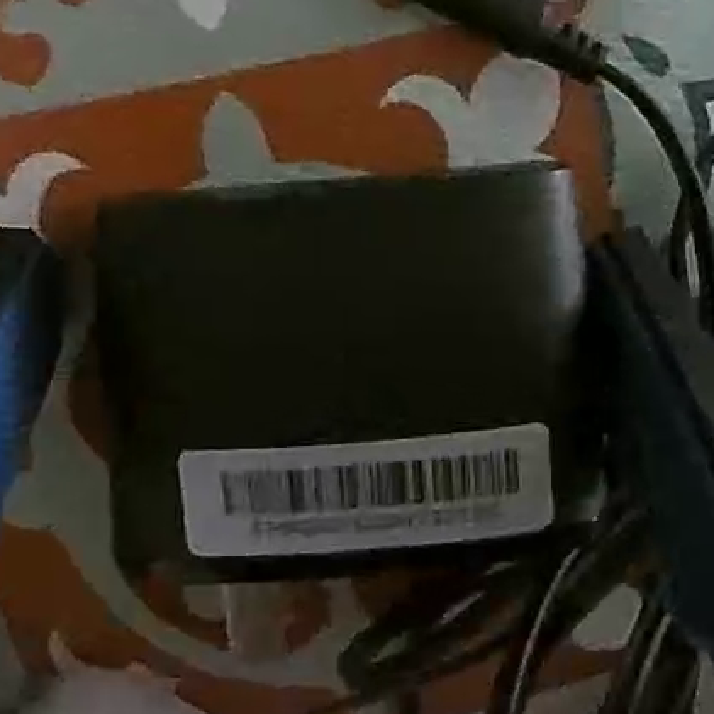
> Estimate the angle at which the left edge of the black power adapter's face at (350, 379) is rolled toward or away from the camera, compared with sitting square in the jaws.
away by 3°
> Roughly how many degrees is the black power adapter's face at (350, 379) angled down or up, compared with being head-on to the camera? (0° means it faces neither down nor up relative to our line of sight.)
down by 6°
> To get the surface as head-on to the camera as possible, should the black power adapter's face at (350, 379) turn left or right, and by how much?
0°
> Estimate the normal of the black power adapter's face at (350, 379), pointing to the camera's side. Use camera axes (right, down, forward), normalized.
(0.00, 0.08, -1.00)
